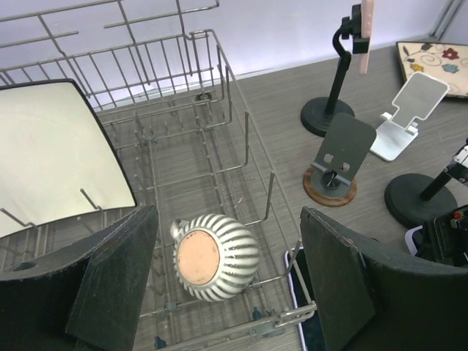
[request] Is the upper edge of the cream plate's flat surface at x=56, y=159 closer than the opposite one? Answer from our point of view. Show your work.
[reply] Normal (right, down, forward): x=0.24, y=0.68, z=-0.70
Result: Yes
